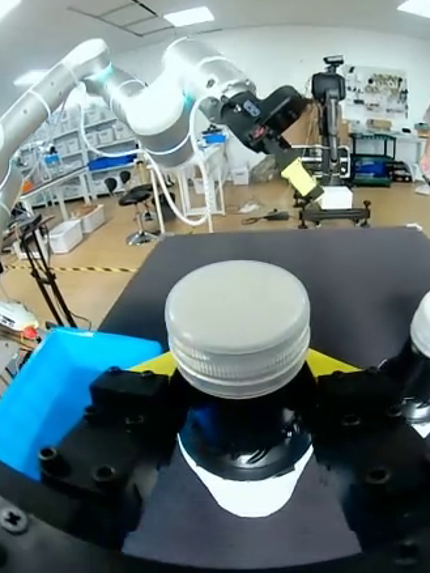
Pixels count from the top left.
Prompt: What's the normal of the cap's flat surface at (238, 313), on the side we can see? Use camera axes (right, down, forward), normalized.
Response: (-0.10, -0.71, -0.70)

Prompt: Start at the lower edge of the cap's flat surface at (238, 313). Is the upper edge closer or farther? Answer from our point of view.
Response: farther

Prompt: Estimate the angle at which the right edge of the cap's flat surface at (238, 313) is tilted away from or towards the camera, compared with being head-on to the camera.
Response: towards by 4 deg

